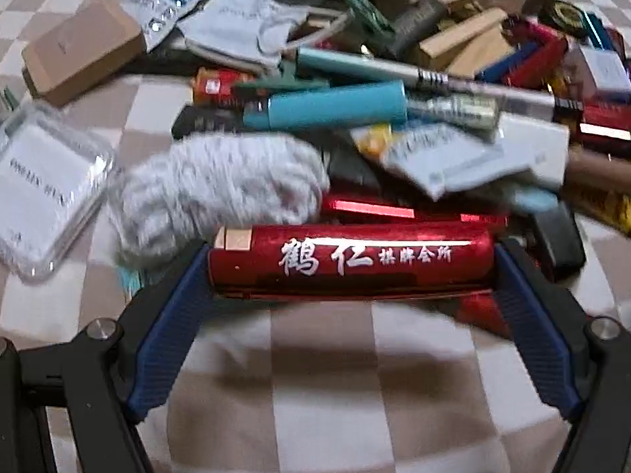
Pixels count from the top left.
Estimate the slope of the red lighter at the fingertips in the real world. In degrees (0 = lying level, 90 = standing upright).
8°

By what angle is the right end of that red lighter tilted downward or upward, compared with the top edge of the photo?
0°

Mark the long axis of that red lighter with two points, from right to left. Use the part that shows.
494,259 and 209,257

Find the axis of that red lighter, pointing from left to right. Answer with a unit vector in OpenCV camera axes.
x=1.00, y=0.02, z=-0.09

